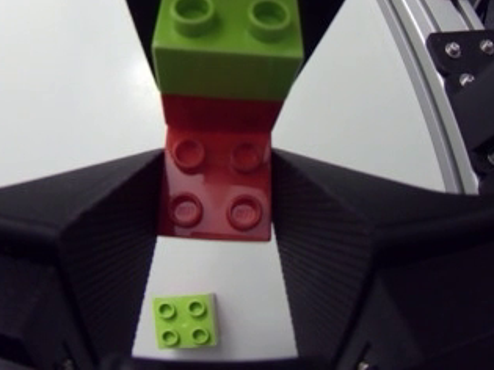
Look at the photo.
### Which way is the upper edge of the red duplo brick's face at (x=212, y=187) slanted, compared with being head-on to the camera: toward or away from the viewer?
away

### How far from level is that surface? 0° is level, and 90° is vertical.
9°

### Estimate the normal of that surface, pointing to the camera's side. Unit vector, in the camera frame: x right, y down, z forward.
(0.16, -0.23, -0.96)

